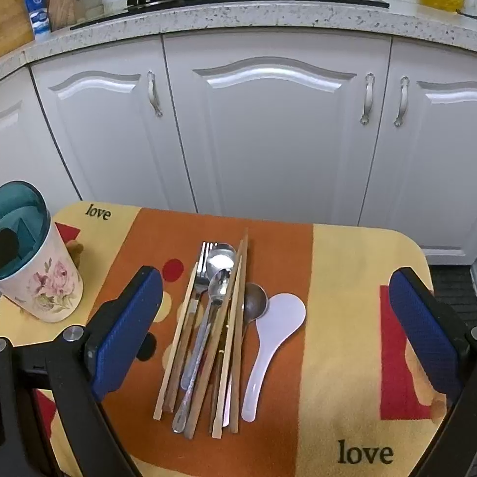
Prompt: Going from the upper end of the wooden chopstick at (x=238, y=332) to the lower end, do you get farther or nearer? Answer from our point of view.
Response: nearer

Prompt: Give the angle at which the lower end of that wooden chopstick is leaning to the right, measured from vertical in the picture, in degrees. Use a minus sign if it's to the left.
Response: -4

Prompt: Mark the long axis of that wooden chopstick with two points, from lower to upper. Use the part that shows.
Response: (x=232, y=433) and (x=245, y=230)

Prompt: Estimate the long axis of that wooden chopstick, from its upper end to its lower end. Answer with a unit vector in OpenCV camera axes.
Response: (-0.08, 0.82, -0.57)

